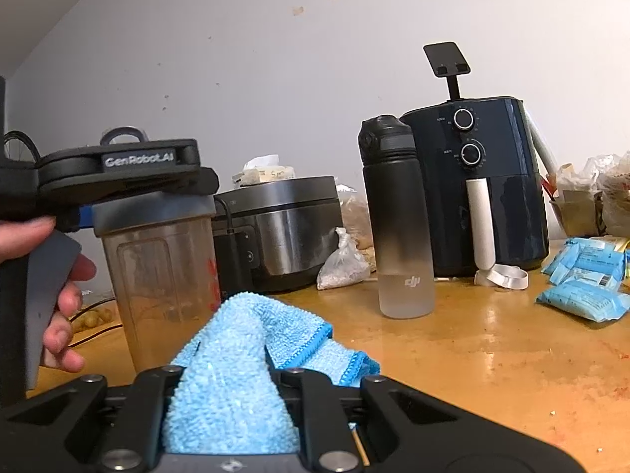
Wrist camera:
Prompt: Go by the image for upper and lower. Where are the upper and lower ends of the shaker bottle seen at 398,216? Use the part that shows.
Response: 380,115 and 407,318

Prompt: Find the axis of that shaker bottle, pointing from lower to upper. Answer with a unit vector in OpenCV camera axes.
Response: x=-0.15, y=-0.98, z=-0.10

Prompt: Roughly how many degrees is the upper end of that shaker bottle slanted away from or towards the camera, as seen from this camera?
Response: 5° towards the camera

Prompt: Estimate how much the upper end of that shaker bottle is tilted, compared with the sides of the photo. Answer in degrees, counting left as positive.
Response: 8

